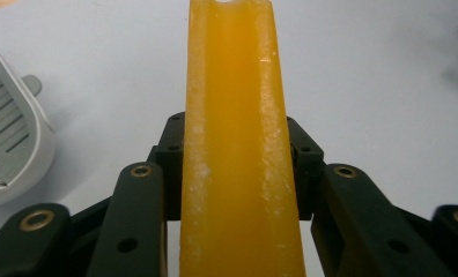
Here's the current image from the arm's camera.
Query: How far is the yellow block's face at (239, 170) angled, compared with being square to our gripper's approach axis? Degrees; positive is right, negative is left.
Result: -1
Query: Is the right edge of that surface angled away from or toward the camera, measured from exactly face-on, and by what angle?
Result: 5 degrees away from the camera
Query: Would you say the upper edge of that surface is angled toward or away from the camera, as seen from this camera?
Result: away from the camera
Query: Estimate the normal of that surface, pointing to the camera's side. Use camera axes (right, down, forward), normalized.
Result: x=0.05, y=-0.32, z=-0.95
